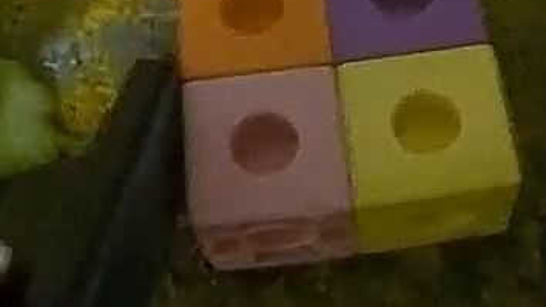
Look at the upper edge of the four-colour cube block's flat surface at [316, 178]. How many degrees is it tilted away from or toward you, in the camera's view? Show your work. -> Normal (right, down, forward): [-0.10, -0.31, -0.94]
Result: 17° away
